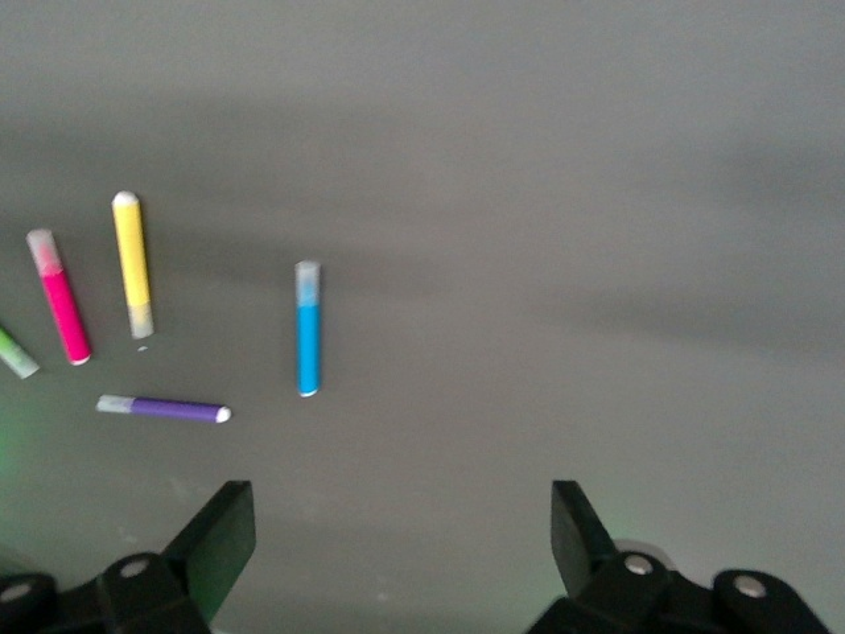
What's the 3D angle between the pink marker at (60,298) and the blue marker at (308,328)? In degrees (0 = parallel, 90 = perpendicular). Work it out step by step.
Ends: upper (37,230); lower (83,363)
Axis, lower to upper (right, down, forward): x=0.07, y=-0.85, z=-0.52
Other ends: upper (307,260); lower (309,396)
Other axis, lower to upper: x=0.11, y=-0.85, z=-0.52
Result: 2 deg
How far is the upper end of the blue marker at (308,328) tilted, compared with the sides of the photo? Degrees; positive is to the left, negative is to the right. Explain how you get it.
Ends: upper (307,260); lower (309,396)
Result: 1
